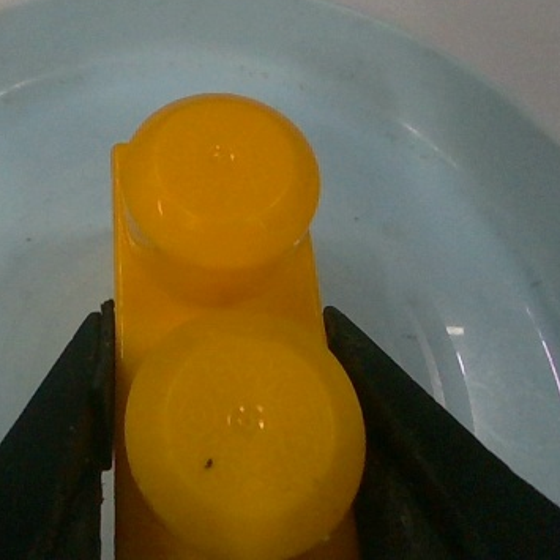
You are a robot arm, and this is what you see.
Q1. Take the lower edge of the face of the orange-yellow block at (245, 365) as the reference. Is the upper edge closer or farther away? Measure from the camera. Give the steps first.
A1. Normal (right, down, forward): (0.15, -0.29, -0.95)
Result: Farther away

